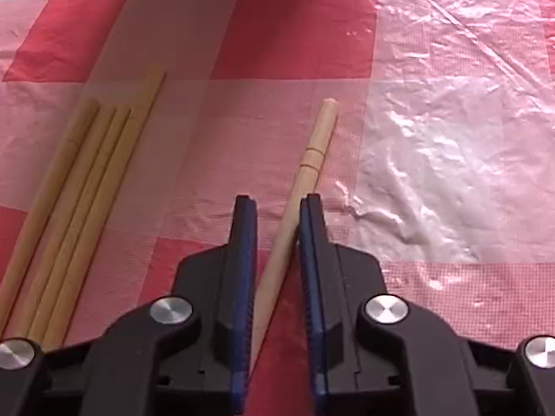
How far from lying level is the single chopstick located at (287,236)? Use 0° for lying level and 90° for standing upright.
1°
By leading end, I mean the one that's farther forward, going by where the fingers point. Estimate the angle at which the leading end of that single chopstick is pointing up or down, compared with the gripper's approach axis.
41° up
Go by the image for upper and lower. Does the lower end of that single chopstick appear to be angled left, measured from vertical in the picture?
yes
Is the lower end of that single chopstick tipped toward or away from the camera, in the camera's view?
toward the camera
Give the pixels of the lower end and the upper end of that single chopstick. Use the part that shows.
(241,372) and (330,98)
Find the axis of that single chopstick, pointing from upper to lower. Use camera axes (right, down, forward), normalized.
[-0.30, 0.90, -0.33]
